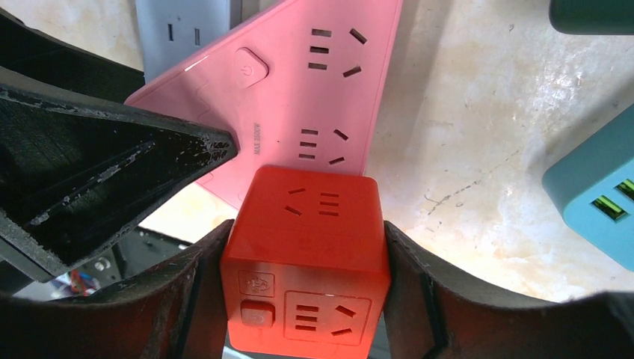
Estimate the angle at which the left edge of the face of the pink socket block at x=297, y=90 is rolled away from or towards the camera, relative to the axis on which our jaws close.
4° away

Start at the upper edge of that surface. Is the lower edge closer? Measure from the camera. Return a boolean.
False

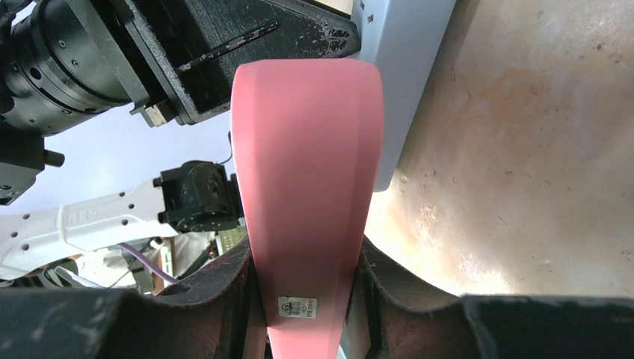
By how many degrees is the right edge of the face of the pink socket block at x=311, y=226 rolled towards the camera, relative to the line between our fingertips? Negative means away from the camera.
-2

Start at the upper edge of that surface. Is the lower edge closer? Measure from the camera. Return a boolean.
False

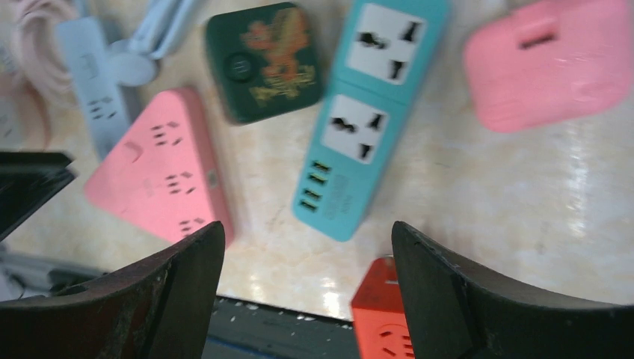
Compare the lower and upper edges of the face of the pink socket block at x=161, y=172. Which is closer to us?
Upper

